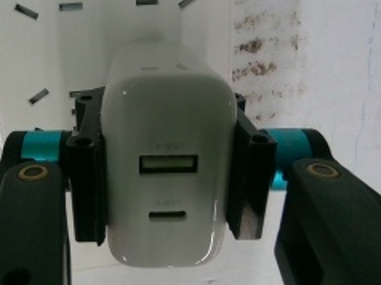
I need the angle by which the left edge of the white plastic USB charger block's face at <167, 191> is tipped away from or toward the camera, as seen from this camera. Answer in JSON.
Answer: {"direction": "toward", "degrees": 9}
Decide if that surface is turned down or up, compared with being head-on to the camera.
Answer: Down.
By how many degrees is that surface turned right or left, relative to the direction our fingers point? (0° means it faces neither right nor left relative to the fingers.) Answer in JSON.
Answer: {"direction": "right", "degrees": 1}
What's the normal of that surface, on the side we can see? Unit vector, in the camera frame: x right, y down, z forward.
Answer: [0.21, 0.35, -0.91]
